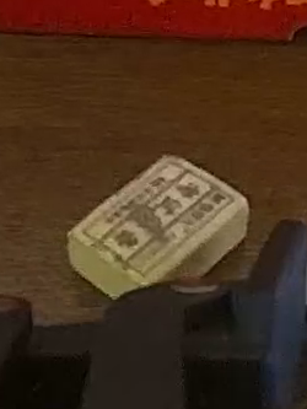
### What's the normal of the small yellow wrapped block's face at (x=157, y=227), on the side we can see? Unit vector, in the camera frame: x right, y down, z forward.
x=-0.17, y=-0.65, z=-0.74

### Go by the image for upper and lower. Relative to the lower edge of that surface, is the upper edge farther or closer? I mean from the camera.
farther

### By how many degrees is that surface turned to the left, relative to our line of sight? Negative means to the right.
13

